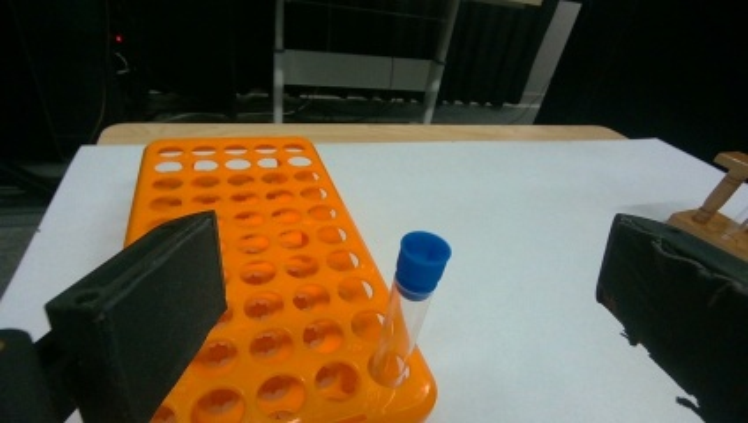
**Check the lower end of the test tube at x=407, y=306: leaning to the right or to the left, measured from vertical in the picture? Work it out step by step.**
Ends: lower x=383, y=384; upper x=429, y=233
Result: to the left

